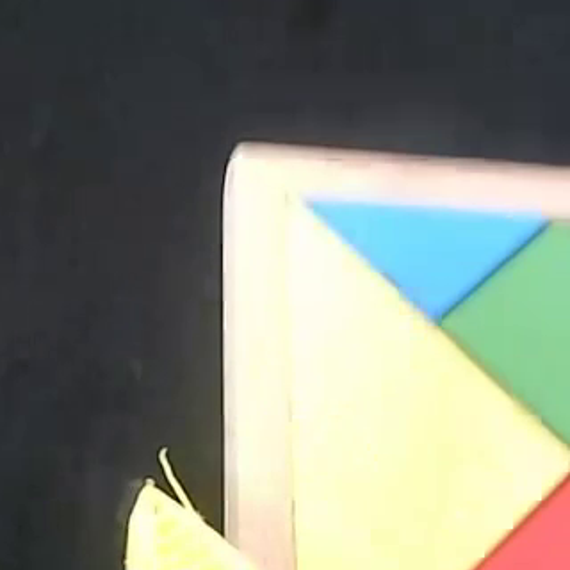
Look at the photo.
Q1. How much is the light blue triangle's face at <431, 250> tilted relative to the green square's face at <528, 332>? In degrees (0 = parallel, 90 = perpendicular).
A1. 1 degree

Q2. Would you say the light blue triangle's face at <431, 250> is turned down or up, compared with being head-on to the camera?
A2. up

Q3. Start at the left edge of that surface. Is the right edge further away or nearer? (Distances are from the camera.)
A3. further away

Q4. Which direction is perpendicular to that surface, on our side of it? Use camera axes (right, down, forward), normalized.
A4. (0.31, -0.32, -0.89)

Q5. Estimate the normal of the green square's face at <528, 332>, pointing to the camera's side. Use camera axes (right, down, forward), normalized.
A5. (0.30, -0.32, -0.90)

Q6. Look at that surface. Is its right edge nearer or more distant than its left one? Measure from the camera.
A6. more distant

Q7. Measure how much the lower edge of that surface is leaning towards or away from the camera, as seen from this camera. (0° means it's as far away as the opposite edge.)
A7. towards the camera by 18 degrees

